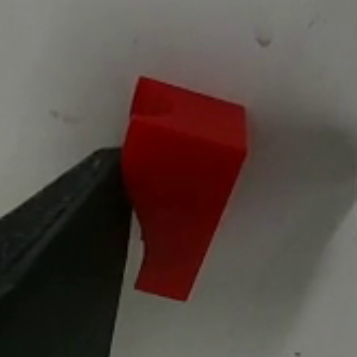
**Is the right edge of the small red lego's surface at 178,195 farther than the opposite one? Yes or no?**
no

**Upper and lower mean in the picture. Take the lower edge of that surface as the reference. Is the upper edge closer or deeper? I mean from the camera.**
closer

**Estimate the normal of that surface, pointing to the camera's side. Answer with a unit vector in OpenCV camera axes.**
(-0.12, 0.62, -0.78)

